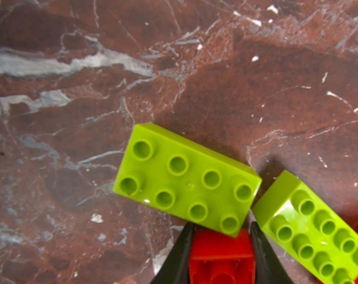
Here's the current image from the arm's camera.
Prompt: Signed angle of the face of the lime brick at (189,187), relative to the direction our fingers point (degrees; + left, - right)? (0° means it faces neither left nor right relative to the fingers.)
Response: -5

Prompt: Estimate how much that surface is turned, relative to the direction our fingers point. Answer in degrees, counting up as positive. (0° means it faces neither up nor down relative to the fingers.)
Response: 20

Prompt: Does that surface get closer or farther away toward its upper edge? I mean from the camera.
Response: Closer

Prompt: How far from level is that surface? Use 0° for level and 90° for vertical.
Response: 1 degree

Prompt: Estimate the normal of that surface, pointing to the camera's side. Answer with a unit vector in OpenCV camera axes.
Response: (-0.17, 0.12, -0.98)

